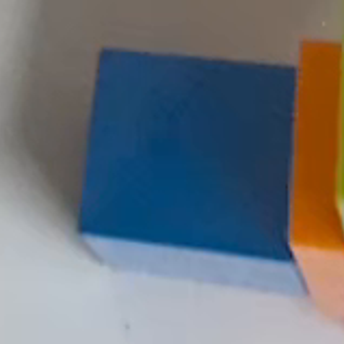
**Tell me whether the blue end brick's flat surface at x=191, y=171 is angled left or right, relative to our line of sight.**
left

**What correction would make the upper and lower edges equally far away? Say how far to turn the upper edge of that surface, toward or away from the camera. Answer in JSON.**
{"turn": "toward", "degrees": 10}

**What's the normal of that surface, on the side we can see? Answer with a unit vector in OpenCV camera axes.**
[-0.16, -0.18, -0.97]

